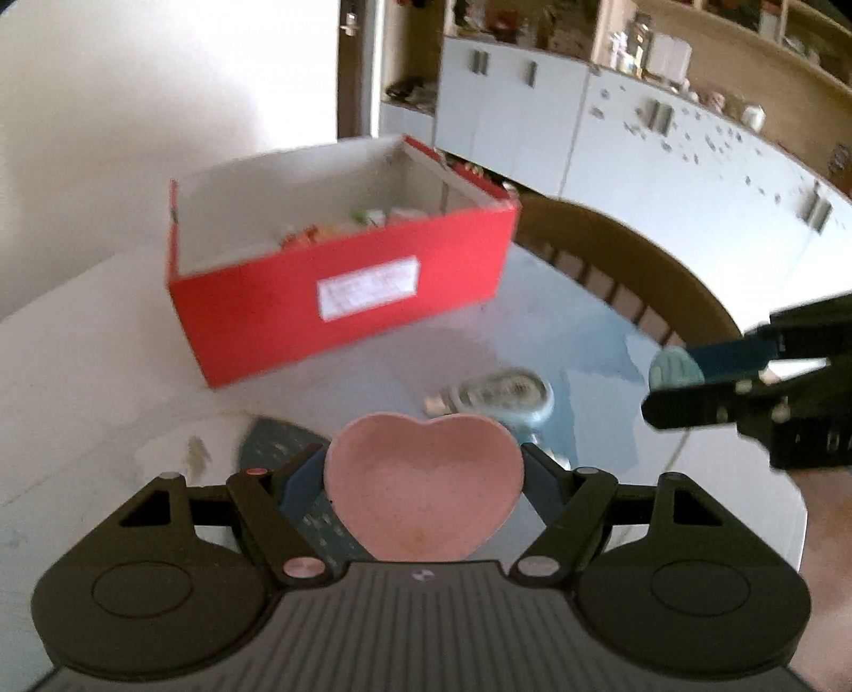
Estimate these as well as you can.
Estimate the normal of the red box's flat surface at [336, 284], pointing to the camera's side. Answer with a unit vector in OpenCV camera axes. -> x=0.49, y=0.70, z=-0.52
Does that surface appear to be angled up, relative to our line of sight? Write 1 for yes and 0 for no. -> 0
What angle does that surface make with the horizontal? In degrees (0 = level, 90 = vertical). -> 86 deg.
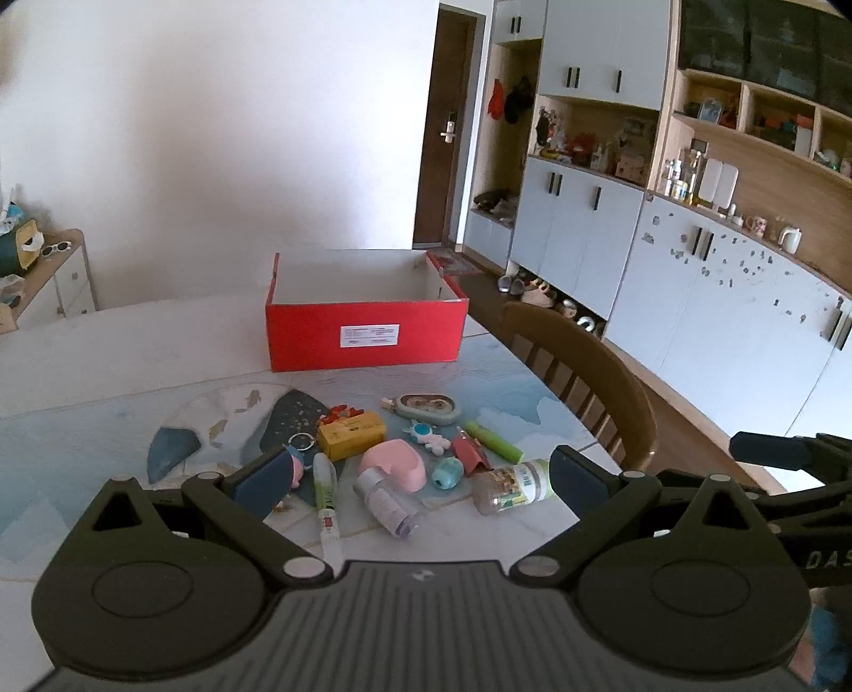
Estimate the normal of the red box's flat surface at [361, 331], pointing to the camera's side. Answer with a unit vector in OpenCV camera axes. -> x=0.25, y=0.60, z=-0.76
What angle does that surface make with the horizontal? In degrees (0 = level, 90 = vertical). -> 87 deg.
